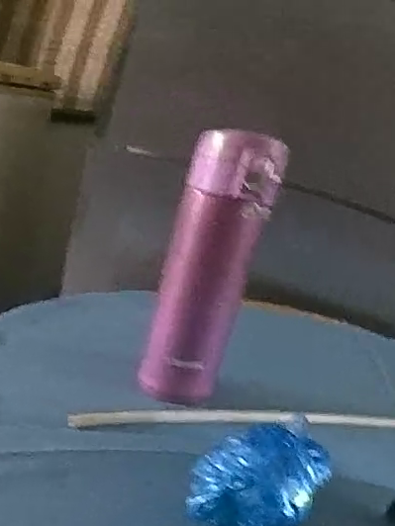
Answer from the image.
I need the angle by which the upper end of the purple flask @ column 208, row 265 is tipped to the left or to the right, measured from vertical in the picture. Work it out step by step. Ends: upper column 248, row 131; lower column 174, row 403
Result: right by 15°
